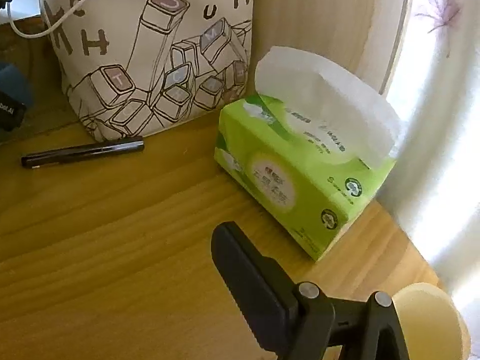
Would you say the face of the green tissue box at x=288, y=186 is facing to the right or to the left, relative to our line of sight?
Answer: left
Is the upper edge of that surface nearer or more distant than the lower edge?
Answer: nearer
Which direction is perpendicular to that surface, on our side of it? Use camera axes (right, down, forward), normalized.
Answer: (-0.70, 0.41, -0.59)
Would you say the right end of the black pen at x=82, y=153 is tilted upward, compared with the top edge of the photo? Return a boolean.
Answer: true
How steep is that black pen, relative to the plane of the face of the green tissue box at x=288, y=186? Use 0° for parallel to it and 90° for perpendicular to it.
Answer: 70°
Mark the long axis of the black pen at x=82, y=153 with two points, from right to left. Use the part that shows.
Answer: x=144, y=143 and x=21, y=162
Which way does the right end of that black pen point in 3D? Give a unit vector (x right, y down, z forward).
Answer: (0.89, -0.19, 0.41)
